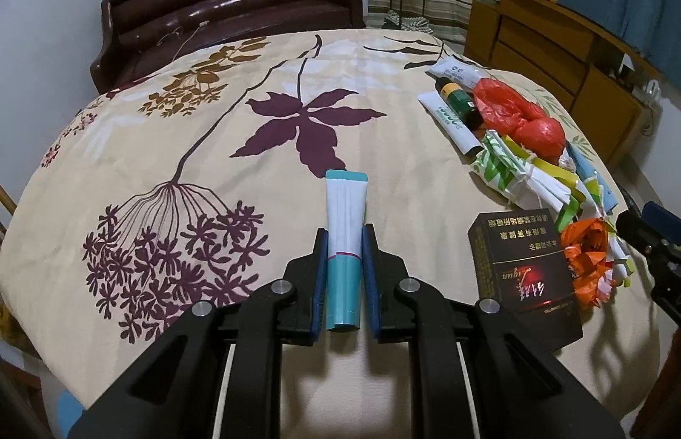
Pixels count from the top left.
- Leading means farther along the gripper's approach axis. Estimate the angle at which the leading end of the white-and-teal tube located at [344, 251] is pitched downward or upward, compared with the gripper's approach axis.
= Up by 31°.
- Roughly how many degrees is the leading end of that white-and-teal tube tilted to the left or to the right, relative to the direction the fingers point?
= 0°.
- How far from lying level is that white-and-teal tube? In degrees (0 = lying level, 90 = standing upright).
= 1°.
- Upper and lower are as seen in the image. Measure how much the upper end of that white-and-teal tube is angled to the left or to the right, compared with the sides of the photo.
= 0°.
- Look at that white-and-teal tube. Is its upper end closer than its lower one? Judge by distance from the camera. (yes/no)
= No.
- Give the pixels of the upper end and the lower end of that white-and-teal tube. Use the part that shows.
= [344, 170] and [344, 331]
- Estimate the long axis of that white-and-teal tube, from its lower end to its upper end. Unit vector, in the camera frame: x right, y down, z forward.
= x=0.01, y=-0.83, z=0.55
